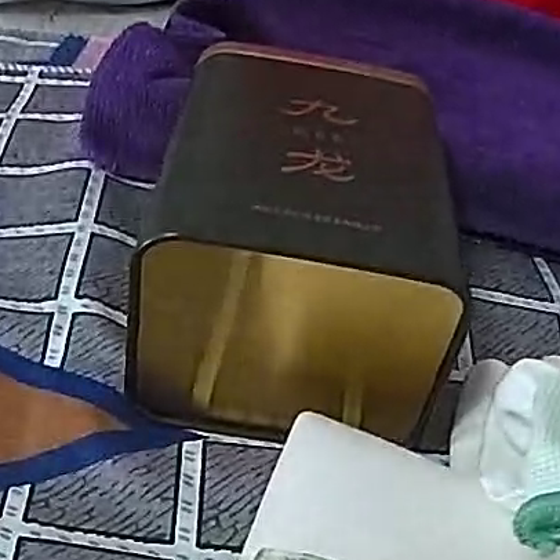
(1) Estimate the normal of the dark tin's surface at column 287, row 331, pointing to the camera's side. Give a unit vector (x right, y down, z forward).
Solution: x=-0.06, y=0.62, z=-0.78
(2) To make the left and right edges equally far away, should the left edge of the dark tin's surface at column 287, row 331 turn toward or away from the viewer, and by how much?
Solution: Turn it 4 deg toward the viewer.
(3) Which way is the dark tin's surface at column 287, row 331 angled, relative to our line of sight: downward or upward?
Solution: Downward.
